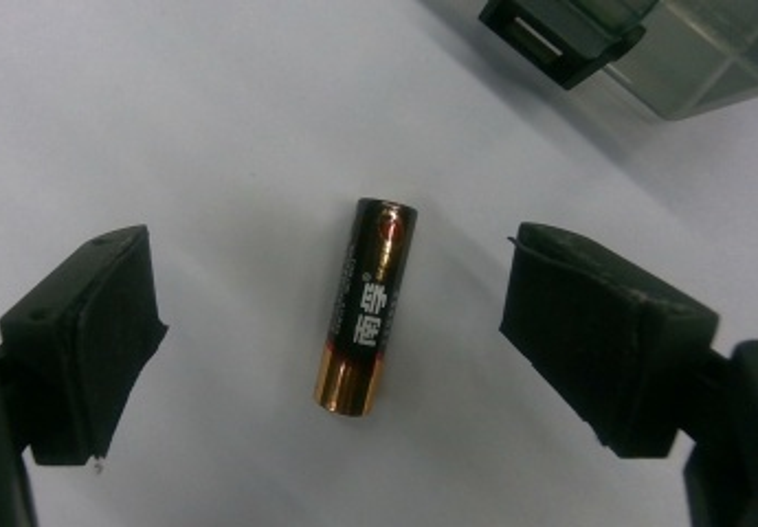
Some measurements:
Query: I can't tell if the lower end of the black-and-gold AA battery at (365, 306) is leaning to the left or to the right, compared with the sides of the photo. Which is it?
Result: Left.
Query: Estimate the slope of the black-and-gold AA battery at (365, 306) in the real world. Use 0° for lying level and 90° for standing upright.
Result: 1 degree.
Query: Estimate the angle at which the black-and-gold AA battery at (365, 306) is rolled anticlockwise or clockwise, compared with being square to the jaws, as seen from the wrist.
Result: 12 degrees clockwise.
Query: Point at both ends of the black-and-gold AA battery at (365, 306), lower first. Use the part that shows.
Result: (340, 414) and (390, 201)
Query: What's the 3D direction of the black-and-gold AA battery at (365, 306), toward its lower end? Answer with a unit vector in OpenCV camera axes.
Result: (-0.23, 0.97, 0.06)
